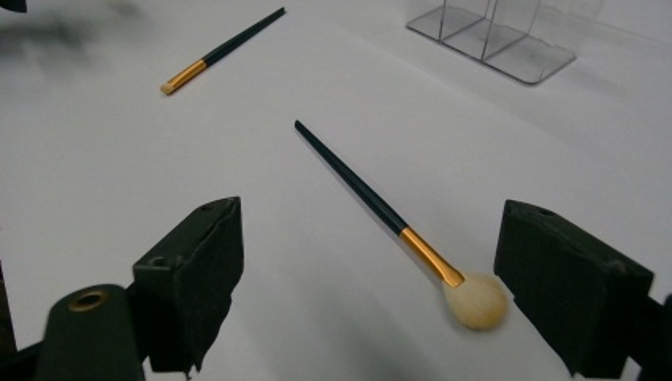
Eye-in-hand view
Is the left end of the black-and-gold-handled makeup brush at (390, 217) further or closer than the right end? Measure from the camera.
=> Further.
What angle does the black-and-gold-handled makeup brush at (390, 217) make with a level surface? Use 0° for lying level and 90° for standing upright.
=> 1 deg.
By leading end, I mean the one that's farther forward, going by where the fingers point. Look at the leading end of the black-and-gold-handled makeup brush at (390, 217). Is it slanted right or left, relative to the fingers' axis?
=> Left.
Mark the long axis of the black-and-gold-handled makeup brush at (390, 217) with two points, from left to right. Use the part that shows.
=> (294, 123) and (498, 324)
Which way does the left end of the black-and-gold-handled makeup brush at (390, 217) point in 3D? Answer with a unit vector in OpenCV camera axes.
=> x=-0.56, y=-0.59, z=0.58
